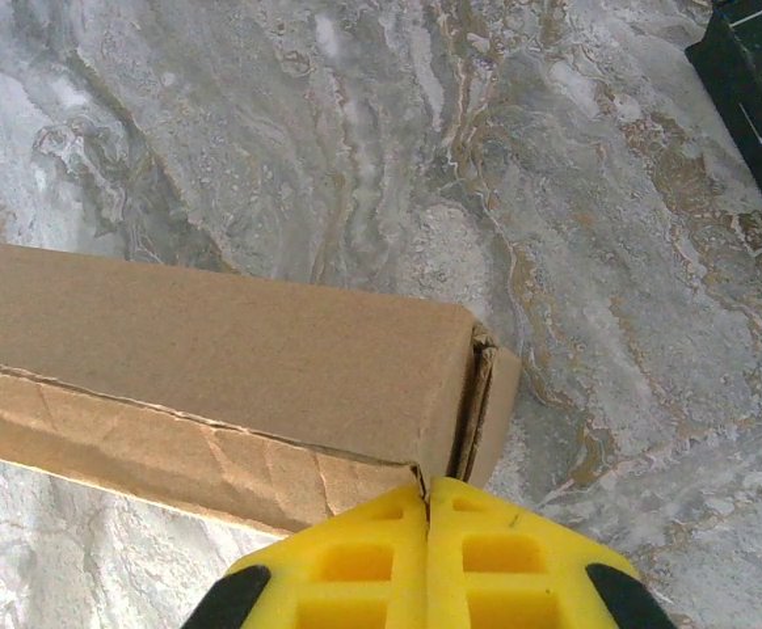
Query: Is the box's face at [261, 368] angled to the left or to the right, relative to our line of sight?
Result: Left
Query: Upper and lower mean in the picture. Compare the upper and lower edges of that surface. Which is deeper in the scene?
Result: Upper
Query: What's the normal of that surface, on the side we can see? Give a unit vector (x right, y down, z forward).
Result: (-0.16, -0.75, -0.64)
